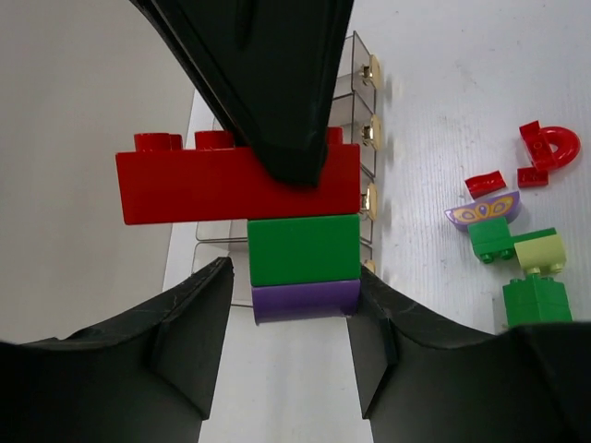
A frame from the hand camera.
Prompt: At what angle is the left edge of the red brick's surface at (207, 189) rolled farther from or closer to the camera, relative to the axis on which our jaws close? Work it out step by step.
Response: Normal (right, down, forward): (0.09, 0.20, -0.98)
Line between the fingertips: (1.00, -0.01, -0.01)
Result: Closer by 6°

